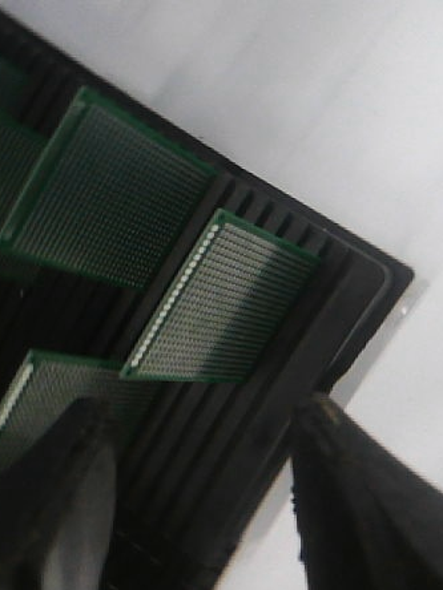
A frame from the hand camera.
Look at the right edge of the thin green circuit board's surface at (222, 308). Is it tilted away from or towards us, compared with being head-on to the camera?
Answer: Away from us.
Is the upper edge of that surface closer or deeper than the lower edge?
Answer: Closer.
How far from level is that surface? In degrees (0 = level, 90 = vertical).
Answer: 74 deg.
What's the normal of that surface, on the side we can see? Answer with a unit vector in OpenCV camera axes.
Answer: (0.69, 0.52, -0.51)
